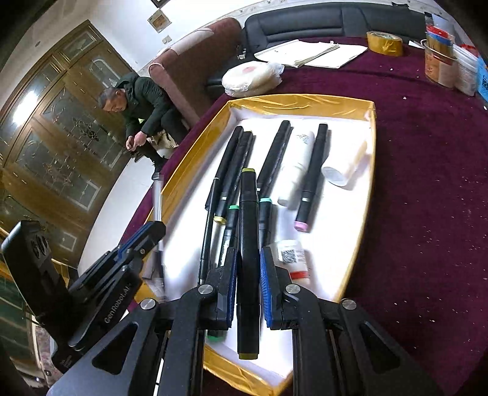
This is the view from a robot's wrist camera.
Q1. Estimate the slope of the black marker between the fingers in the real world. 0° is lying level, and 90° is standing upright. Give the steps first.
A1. Ends: upper (247, 168); lower (249, 359)
Axis, lower to upper (right, down, forward): [0.00, -0.82, 0.57]
Up: [-0.40, -0.47, -0.79]
Result: 4 deg

